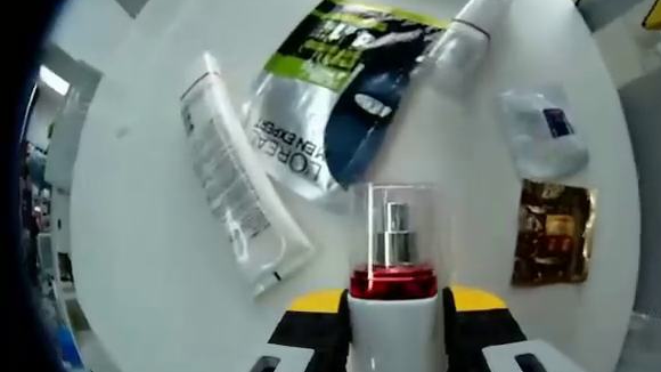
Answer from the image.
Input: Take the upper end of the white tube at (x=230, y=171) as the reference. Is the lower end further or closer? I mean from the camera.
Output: closer
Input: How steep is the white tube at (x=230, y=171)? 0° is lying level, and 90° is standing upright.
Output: 7 degrees
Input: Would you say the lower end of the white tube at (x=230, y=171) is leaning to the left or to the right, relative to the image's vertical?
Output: right
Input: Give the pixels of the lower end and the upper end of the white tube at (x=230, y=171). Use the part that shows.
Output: (x=289, y=276) and (x=193, y=58)
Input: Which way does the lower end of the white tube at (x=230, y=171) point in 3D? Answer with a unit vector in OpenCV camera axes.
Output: (0.53, 0.83, -0.18)
